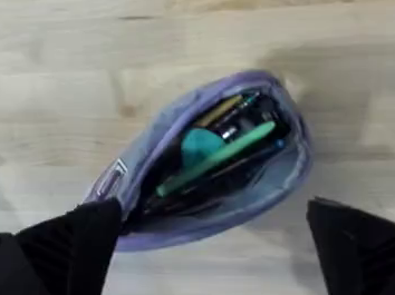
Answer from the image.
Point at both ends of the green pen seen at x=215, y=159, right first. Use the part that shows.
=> x=275, y=123 and x=157, y=194
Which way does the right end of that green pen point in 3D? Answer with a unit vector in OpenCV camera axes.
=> [0.85, -0.51, -0.11]
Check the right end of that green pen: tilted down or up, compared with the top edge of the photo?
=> up
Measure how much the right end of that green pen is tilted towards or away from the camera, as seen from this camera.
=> towards by 5 deg
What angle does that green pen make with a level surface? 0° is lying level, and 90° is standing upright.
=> 5 deg
